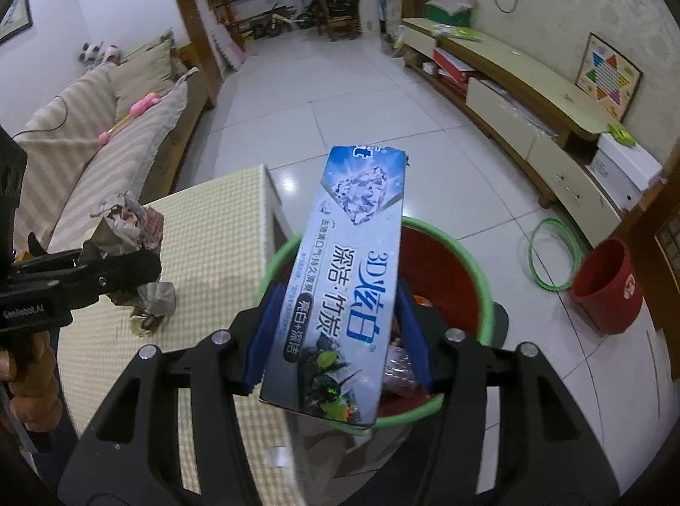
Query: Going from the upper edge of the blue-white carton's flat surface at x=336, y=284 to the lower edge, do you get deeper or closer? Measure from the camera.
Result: closer
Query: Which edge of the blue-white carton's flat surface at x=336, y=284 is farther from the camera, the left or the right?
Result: left
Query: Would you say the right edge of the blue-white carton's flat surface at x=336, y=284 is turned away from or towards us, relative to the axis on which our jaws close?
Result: towards
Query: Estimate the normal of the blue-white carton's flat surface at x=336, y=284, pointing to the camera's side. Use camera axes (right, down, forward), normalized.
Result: (-0.14, -0.43, -0.89)
